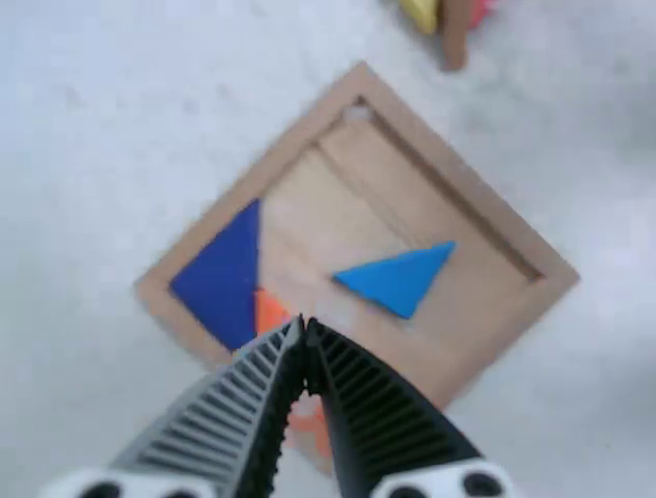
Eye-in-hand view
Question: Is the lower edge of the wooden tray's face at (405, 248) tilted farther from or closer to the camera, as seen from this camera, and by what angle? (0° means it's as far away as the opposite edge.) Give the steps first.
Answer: Normal (right, down, forward): (-0.04, 0.15, -0.99)
Result: 9° farther

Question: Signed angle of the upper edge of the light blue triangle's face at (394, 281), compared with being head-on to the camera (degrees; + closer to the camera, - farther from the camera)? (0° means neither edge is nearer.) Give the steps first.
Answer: Normal (right, down, forward): (-0.03, 0.14, -0.99)
Result: 12

